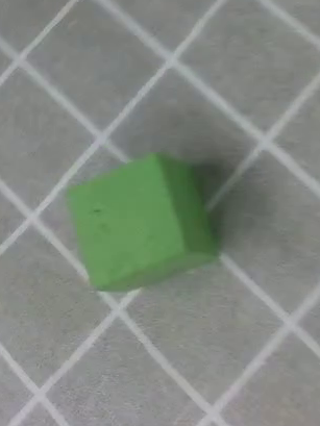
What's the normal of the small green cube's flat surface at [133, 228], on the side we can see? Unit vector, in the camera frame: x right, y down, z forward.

(-0.37, -0.14, -0.92)

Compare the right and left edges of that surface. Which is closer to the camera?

right

